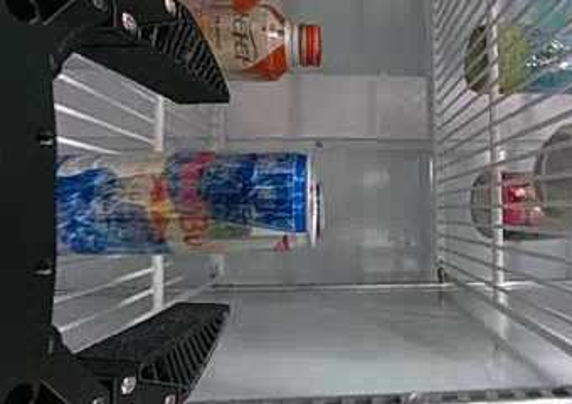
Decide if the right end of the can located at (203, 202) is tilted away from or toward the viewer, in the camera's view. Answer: toward
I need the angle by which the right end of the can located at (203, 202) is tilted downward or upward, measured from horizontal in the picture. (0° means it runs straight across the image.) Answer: 3° up
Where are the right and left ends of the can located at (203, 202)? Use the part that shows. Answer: (318, 196) and (56, 208)
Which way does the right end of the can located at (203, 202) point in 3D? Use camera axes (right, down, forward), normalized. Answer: (0.99, -0.05, -0.14)
